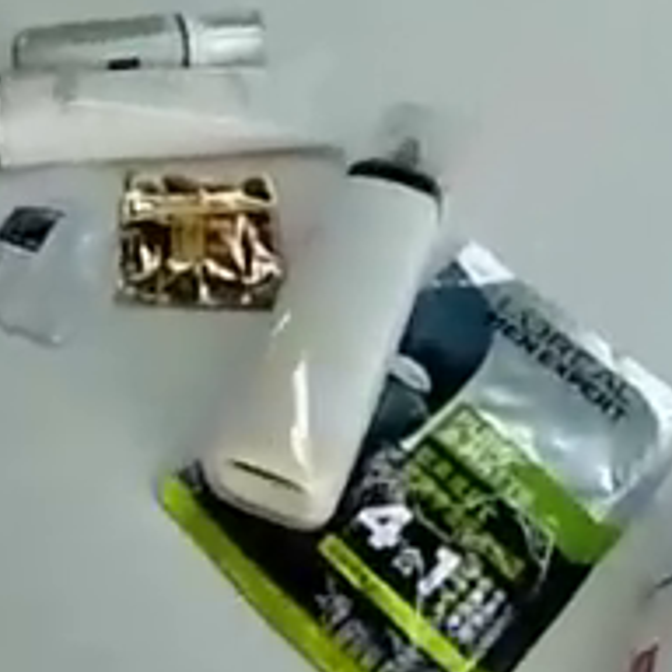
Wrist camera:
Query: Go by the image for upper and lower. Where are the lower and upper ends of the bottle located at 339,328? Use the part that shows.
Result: 258,514 and 414,139
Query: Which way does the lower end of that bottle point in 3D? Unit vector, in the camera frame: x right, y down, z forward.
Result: (-0.32, 0.78, -0.54)
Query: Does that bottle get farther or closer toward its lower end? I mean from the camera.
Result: Closer
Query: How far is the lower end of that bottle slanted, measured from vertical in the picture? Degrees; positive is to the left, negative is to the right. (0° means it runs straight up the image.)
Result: 23
